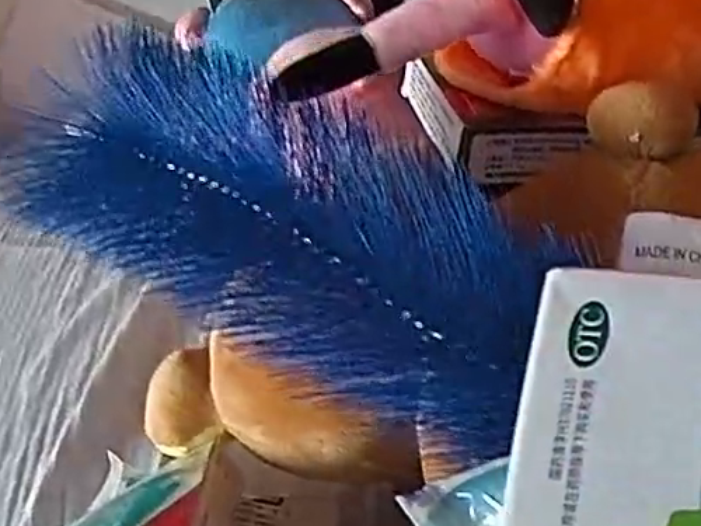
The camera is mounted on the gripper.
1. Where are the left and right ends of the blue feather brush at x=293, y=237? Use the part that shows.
x=47, y=91 and x=544, y=394
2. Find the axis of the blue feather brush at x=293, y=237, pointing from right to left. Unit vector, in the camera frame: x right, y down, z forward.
[-0.75, -0.47, 0.46]
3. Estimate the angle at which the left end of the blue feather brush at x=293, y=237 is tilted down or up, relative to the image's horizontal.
31 degrees up.
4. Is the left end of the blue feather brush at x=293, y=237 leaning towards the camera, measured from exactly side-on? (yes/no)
No.
